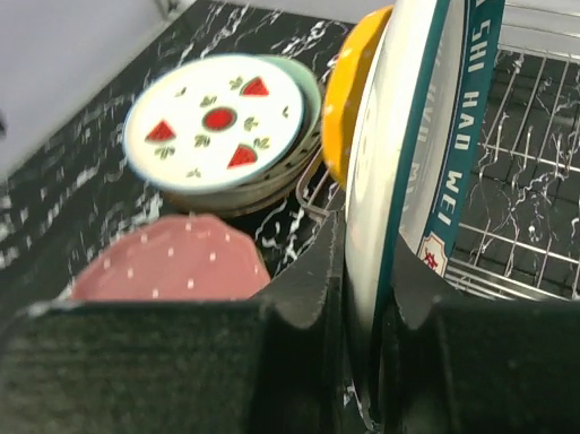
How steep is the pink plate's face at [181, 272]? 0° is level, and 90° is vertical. 5°
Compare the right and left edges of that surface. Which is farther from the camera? The left edge
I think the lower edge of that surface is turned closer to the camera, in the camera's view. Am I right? Yes
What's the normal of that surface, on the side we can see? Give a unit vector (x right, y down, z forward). [-0.18, -0.48, -0.86]
